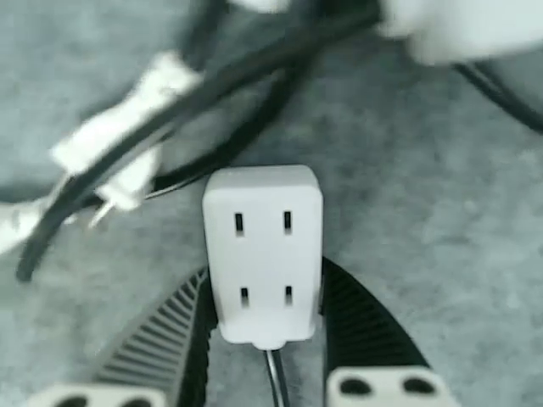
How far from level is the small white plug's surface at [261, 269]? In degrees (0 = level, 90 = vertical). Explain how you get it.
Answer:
Normal (right, down, forward): x=0.01, y=0.43, z=-0.90
Up: x=0.01, y=0.43, z=-0.90
Result: 0°
